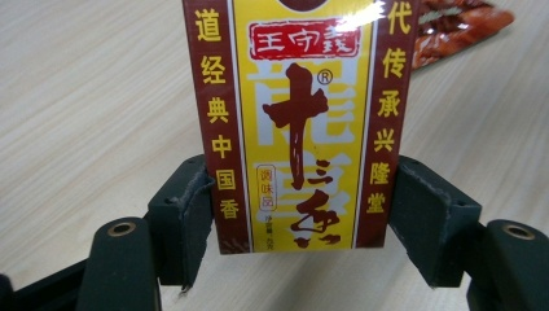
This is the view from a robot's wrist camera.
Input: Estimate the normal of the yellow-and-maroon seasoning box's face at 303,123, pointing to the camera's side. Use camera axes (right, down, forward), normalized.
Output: x=0.00, y=0.36, z=-0.93
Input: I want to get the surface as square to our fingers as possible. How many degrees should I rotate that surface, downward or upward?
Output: turn it upward by 4°
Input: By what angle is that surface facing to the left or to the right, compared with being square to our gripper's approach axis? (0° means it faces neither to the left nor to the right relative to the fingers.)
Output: 0°
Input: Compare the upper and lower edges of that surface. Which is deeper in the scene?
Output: the lower edge
